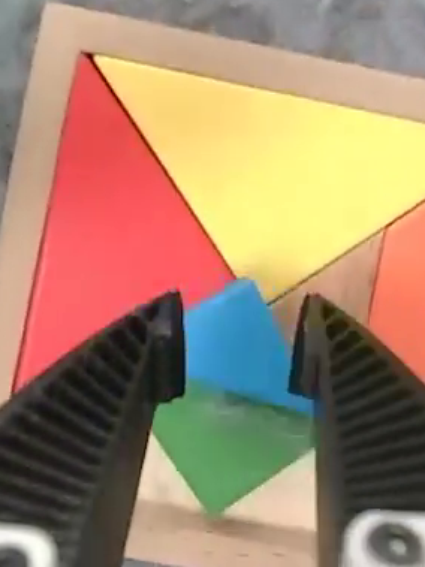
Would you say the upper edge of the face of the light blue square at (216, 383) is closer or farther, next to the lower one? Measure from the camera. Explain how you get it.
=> Normal (right, down, forward): x=-0.03, y=0.23, z=-0.97
Result: Closer.
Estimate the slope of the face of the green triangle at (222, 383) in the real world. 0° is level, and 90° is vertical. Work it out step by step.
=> Normal (right, down, forward): x=-0.03, y=0.24, z=-0.97
Up: x=0.01, y=0.14, z=-0.99
Result: 6°.
